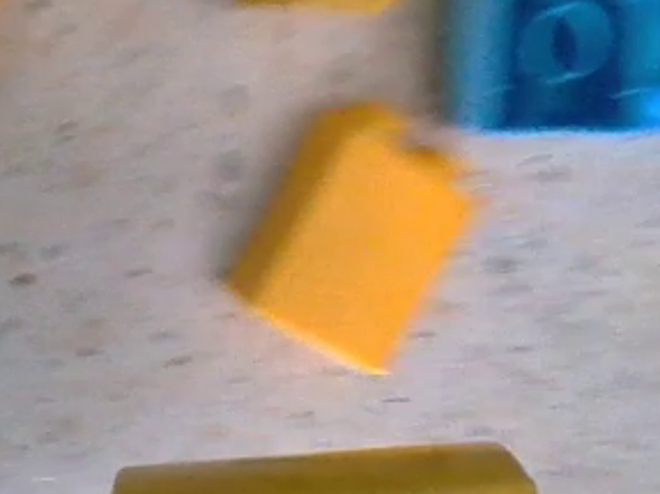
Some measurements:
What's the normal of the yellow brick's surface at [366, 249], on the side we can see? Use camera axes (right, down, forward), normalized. [0.38, 0.24, -0.89]
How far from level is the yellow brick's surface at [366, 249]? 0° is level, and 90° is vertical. 0 deg
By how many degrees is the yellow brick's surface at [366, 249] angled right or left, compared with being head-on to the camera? 26 deg right
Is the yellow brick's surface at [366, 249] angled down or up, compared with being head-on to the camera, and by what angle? 15 deg down
